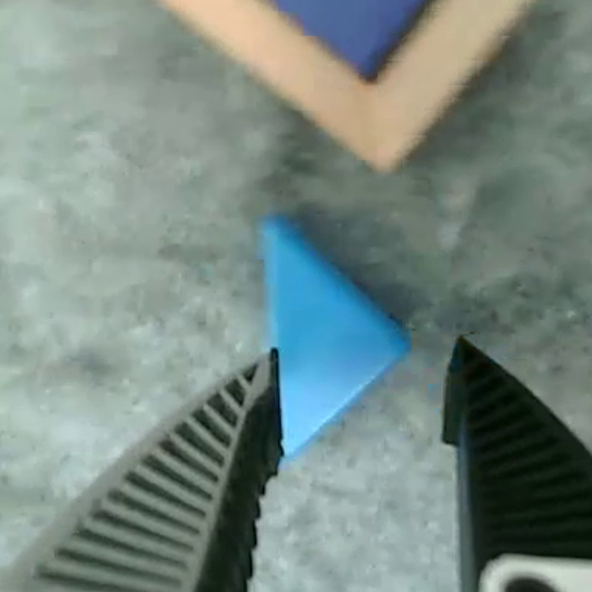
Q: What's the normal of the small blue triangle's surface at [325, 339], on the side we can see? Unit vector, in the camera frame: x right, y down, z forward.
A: [-0.20, 0.23, -0.95]
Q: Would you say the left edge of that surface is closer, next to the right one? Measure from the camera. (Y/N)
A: N
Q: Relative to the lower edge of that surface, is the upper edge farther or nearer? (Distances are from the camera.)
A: Nearer.
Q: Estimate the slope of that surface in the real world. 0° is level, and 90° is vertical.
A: 3 degrees.
